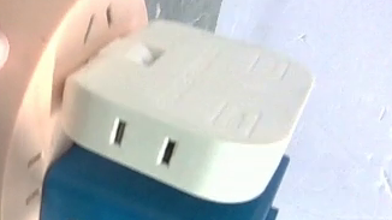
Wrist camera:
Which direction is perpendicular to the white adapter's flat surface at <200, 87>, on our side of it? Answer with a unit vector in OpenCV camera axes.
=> x=0.27, y=-0.81, z=-0.53
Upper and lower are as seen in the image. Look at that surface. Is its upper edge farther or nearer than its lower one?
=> farther
